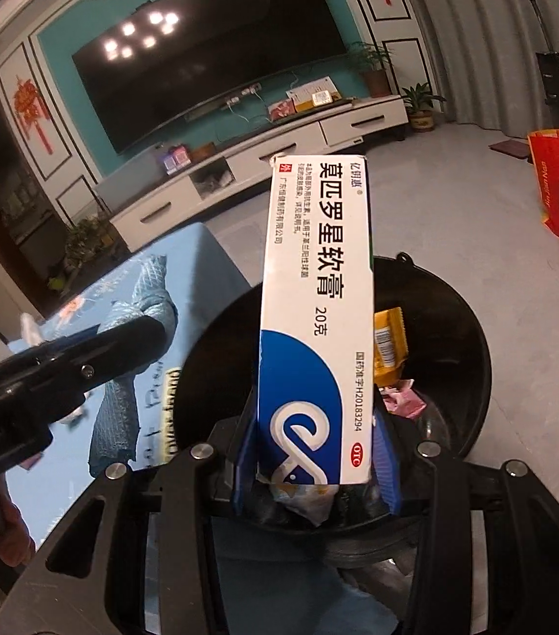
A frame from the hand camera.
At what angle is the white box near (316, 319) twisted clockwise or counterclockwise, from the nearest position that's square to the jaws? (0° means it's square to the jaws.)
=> 2° clockwise
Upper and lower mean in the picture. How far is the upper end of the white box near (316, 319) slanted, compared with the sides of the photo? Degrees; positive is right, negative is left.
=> 2
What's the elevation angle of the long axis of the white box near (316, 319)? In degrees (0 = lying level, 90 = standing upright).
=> 32°
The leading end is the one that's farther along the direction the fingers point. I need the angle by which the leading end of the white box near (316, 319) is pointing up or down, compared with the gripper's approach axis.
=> 65° up
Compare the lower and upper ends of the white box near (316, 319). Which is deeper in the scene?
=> The upper end
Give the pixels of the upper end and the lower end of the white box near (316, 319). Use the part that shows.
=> (322, 154) and (310, 484)
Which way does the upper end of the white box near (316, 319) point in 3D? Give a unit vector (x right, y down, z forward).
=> x=0.06, y=-0.98, z=0.17
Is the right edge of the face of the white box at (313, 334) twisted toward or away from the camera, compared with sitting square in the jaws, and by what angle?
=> 0°
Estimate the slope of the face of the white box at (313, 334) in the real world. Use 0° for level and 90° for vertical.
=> 38°
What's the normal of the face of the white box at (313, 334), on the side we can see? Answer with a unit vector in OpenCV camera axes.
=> x=-0.12, y=-0.18, z=-0.98
